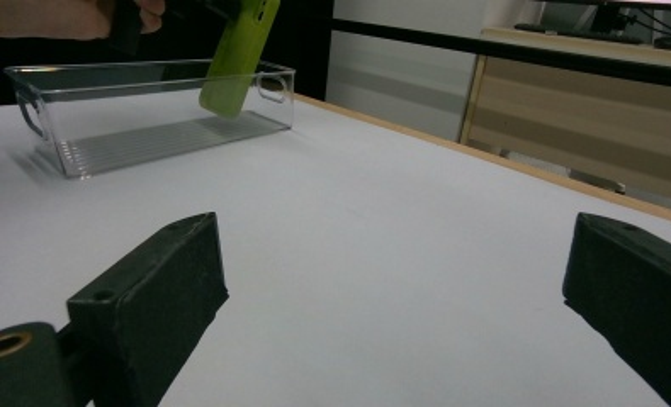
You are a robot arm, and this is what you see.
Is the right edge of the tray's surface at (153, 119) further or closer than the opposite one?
Further.
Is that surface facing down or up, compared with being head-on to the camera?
Down.
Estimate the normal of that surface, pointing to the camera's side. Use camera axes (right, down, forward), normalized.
x=0.74, y=0.40, z=-0.53
